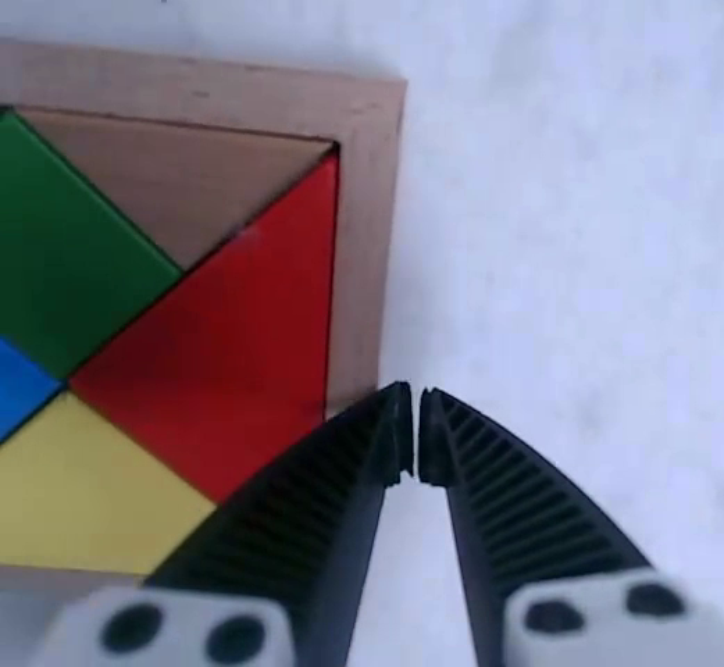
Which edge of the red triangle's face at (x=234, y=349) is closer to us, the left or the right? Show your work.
Normal (right, down, forward): [-0.16, 0.39, -0.91]
Result: Right
